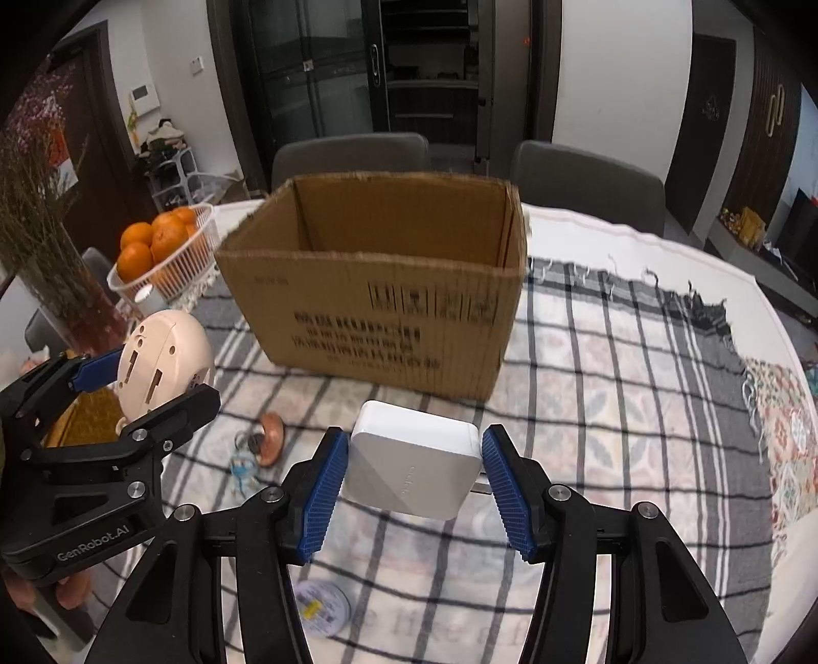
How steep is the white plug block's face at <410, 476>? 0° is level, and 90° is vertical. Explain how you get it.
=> Normal (right, down, forward): (-0.08, 0.34, -0.94)
Up: (-0.06, -0.65, -0.76)
Result: 60°.
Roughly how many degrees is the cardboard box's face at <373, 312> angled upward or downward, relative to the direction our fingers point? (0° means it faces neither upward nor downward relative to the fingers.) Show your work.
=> Normal (right, down, forward): (-0.24, 0.74, -0.62)
Fingers: (0.01, -0.19, 0.98)
Result: 39° downward.
